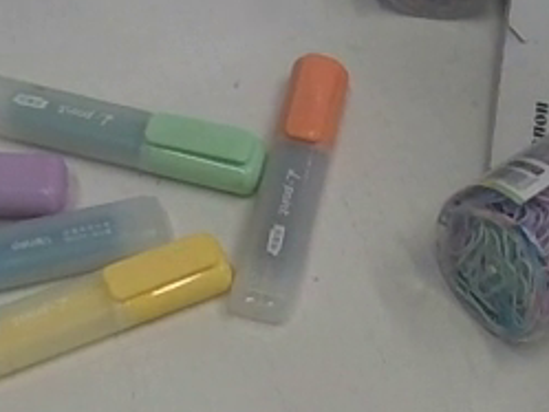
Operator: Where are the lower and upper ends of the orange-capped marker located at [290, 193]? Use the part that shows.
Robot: [255, 318] and [328, 58]
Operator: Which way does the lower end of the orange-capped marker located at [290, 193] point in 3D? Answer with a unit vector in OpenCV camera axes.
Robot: (-0.25, 0.81, -0.54)
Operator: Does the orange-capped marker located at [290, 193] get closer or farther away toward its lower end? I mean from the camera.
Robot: Closer.
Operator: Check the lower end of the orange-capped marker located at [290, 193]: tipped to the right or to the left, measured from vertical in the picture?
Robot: Left.
